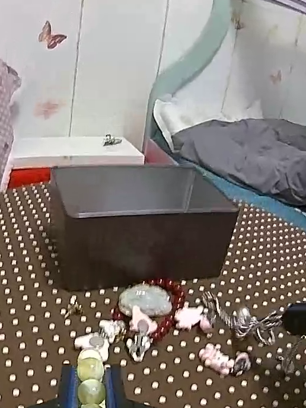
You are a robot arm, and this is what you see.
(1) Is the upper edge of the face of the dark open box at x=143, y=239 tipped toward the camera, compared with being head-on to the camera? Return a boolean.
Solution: True
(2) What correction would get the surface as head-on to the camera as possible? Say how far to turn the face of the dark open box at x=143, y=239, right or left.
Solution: Turn it 23 degrees left
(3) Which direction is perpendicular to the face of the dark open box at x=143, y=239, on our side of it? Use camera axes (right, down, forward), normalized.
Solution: [0.36, 0.46, -0.81]
